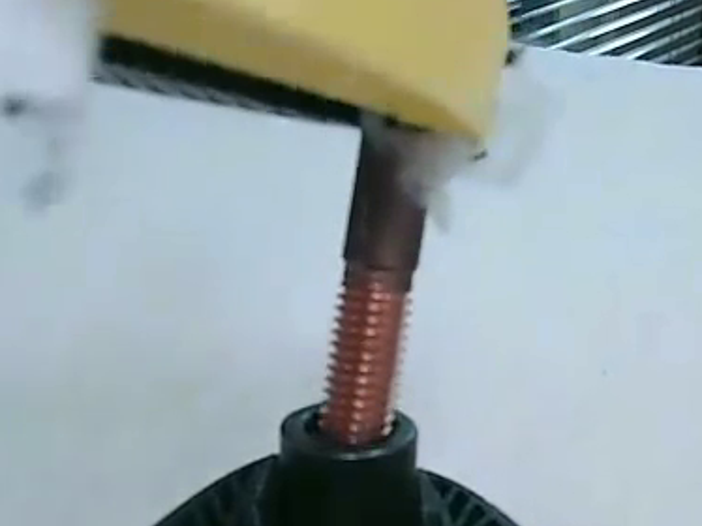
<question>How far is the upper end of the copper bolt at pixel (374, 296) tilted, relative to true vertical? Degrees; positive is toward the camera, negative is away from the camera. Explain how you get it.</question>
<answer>Ends: upper (392, 143); lower (356, 446)
Axis, lower to upper (right, down, forward): x=0.11, y=-0.99, z=-0.09
Up: x=-0.14, y=-0.88, z=-0.46
Result: -23</answer>
